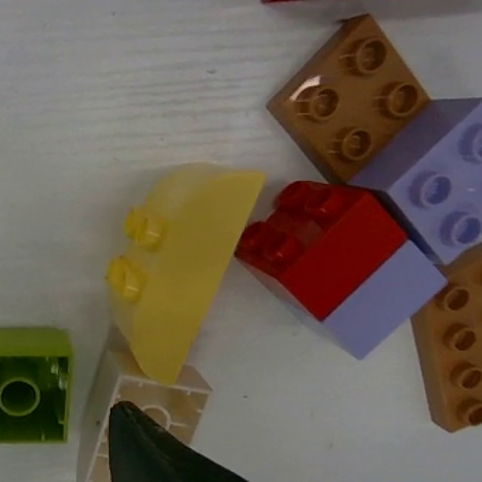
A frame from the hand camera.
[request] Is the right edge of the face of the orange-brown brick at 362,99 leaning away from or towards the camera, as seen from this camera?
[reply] away
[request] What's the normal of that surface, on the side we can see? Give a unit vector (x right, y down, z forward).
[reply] x=0.35, y=0.20, z=-0.91
